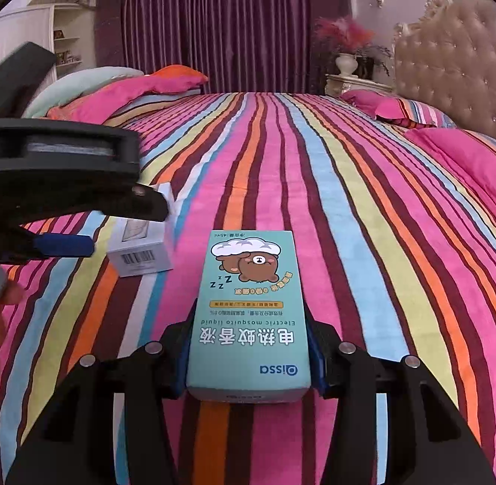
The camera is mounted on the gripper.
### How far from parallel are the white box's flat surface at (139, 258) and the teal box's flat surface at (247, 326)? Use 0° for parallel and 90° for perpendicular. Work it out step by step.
Normal (right, down, forward): (0.21, 0.65, -0.73)
Other normal: (0.04, -0.72, -0.70)
Result: 87°

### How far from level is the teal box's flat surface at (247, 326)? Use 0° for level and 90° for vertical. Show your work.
Normal (right, down, forward): (0.04, -0.72, -0.70)
Up: (-0.03, -0.73, -0.69)
Result: 4°

